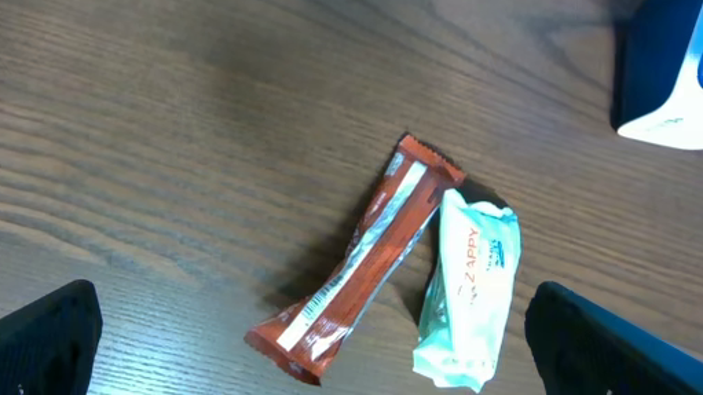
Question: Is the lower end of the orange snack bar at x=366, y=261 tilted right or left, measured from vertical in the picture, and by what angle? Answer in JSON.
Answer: {"direction": "left", "degrees": 34}

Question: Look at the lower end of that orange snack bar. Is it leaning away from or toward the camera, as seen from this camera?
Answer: toward

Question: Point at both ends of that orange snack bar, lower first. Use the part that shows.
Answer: x=287, y=377 and x=439, y=153

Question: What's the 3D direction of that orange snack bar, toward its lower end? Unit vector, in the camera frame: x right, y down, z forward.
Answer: [-0.56, 0.75, -0.36]

